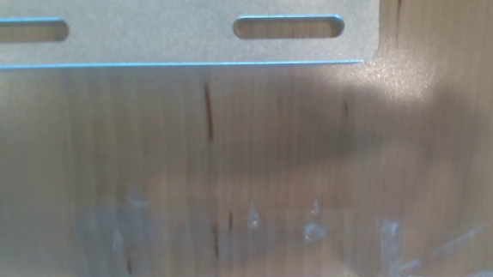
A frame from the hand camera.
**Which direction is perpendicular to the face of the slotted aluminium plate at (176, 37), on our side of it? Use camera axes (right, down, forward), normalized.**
(0.01, 0.10, -0.99)

